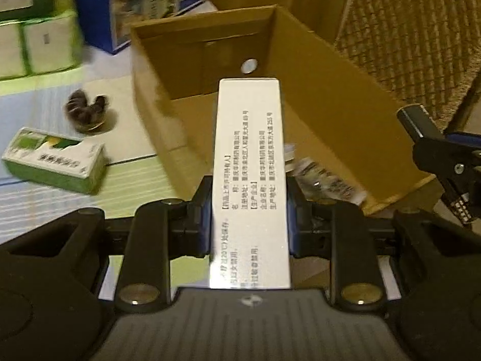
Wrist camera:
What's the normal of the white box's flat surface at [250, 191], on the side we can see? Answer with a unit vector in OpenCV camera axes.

(-0.03, -0.49, -0.87)

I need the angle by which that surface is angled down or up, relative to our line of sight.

28 degrees up

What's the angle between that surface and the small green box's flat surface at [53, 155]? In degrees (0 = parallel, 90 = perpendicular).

14 degrees

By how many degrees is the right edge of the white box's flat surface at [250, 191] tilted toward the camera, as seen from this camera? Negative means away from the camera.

0

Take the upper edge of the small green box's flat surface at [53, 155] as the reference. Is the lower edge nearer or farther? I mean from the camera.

nearer

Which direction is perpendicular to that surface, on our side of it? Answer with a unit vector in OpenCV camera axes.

(0.12, -0.64, -0.76)

